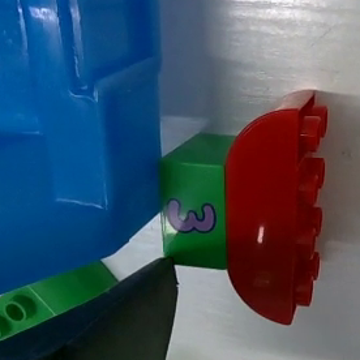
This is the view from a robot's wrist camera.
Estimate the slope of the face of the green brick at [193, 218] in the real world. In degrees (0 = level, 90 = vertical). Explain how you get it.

Normal (right, down, forward): x=-0.42, y=0.27, z=-0.87
Up: x=-0.36, y=0.31, z=-0.88
Result: 4 degrees

